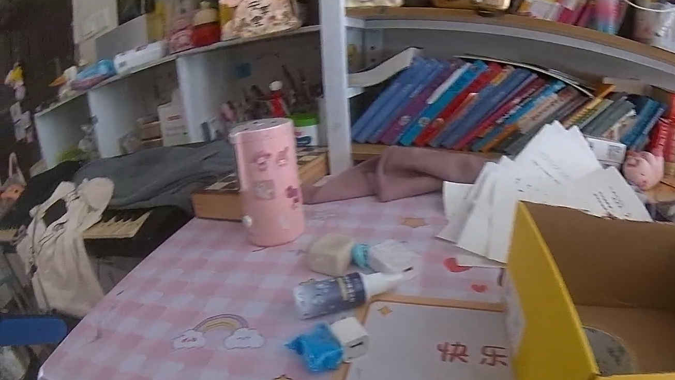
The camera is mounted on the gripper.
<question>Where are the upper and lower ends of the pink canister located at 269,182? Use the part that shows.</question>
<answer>261,119 and 279,245</answer>
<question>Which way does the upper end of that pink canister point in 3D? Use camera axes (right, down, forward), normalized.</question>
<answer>[-0.07, -0.94, -0.34]</answer>
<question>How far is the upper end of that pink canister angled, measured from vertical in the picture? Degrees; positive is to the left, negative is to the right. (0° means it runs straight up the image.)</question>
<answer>8</answer>
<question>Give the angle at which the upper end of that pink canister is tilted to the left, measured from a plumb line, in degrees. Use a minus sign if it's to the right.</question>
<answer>0</answer>
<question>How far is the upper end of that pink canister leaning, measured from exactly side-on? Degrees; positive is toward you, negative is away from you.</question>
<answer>18</answer>
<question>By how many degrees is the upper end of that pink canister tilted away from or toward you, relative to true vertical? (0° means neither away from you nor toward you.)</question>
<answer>away by 1°</answer>
